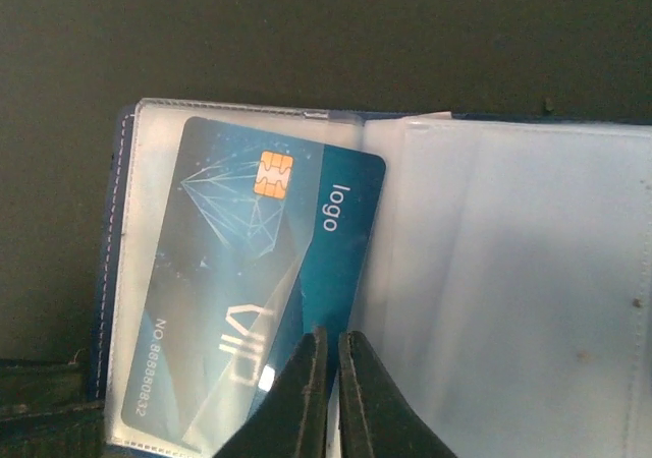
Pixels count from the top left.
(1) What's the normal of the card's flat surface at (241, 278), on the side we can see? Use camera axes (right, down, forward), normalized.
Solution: [-0.21, 0.00, -0.98]
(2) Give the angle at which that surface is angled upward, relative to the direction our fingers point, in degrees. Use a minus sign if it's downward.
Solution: 28
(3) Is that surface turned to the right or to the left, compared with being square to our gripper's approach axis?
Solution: left
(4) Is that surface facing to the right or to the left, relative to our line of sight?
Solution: left
